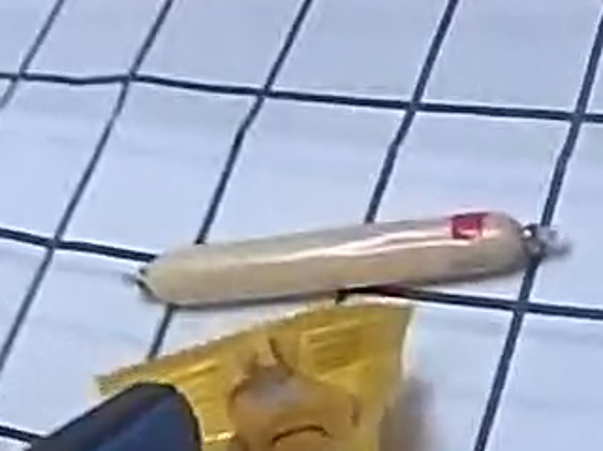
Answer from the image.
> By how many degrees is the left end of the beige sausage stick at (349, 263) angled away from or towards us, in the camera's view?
20° away
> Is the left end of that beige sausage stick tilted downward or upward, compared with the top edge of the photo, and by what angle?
6° down
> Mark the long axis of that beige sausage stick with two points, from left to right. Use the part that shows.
(137, 284) and (562, 239)
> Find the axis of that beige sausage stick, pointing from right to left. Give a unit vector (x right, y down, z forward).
[-0.92, 0.11, 0.36]
